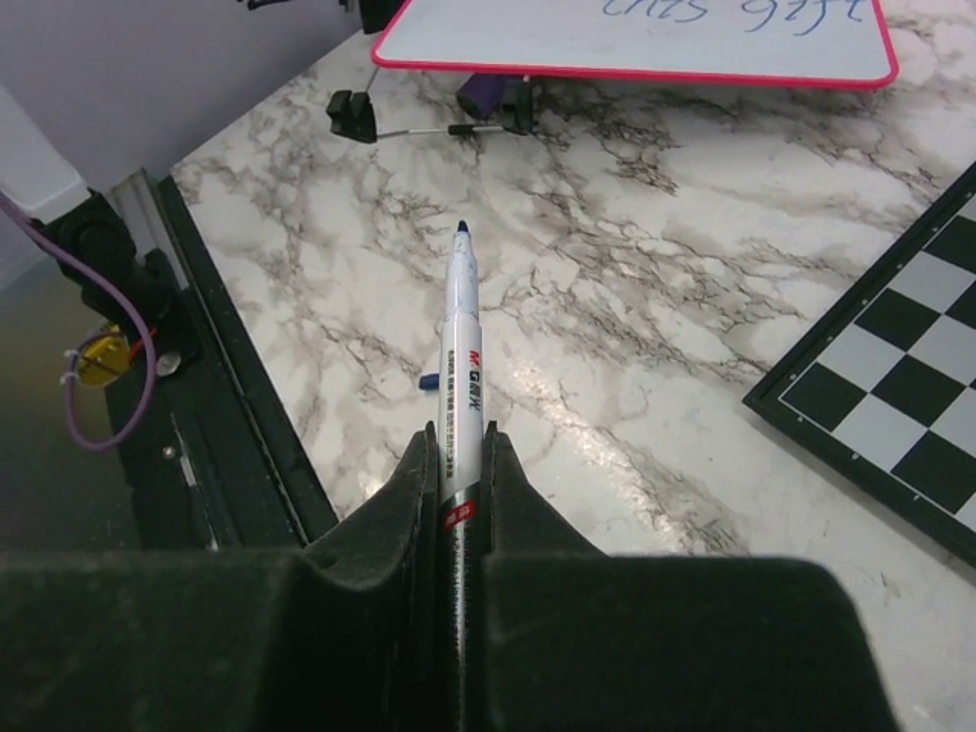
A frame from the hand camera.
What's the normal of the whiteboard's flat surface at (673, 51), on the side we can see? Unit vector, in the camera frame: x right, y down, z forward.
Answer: (-0.08, -0.60, -0.79)
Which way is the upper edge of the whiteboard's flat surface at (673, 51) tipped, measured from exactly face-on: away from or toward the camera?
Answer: away from the camera
